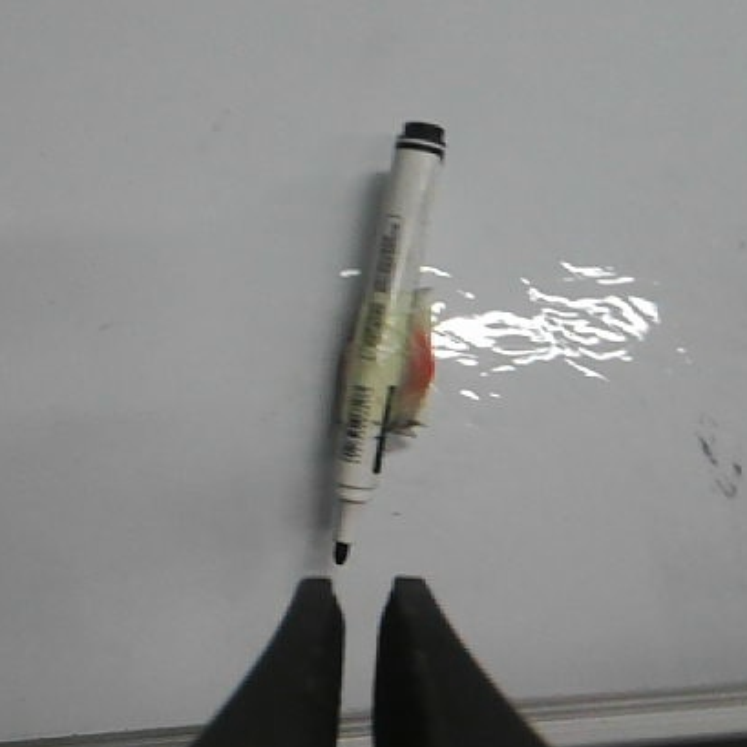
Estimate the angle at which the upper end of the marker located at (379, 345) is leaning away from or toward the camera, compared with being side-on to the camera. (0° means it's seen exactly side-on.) toward the camera by 2 deg
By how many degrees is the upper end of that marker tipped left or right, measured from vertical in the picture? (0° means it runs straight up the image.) right by 11 deg
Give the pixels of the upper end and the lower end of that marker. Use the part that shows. (423, 122) and (336, 563)
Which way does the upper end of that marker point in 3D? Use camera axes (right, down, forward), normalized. x=0.19, y=-0.98, z=-0.06
